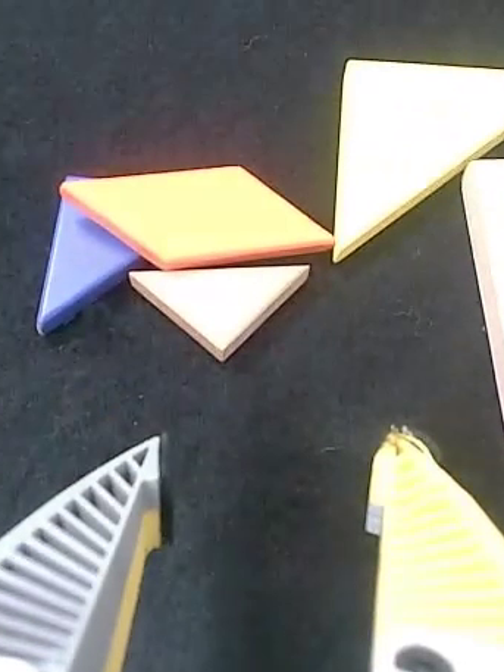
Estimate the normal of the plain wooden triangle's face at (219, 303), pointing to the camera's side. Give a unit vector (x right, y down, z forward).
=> x=0.05, y=-0.37, z=-0.93
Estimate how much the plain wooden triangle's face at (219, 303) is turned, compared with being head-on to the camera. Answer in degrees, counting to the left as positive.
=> 0
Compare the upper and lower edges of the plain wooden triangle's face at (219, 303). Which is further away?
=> the upper edge
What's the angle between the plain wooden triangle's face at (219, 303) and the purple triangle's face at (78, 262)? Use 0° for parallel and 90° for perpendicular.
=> 2°
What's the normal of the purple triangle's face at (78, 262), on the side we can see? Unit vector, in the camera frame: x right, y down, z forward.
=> x=0.03, y=-0.34, z=-0.94
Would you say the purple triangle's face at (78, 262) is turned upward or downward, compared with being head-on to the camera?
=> upward
